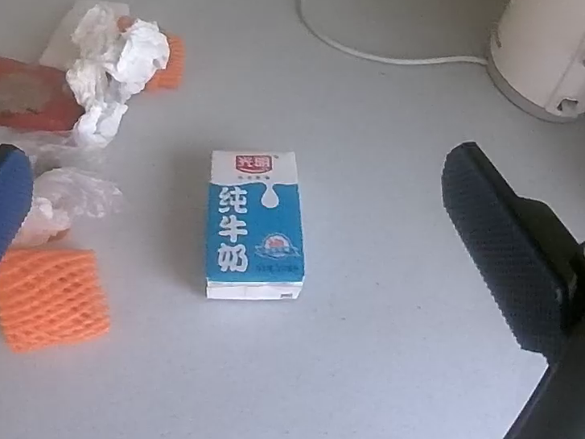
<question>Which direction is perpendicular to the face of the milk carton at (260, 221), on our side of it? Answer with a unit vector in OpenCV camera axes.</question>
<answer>x=0.14, y=-0.45, z=-0.88</answer>
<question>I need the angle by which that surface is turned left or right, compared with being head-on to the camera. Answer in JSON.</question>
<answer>{"direction": "right", "degrees": 6}</answer>
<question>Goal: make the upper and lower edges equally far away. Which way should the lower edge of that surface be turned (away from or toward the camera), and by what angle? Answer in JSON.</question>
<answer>{"turn": "away", "degrees": 27}</answer>
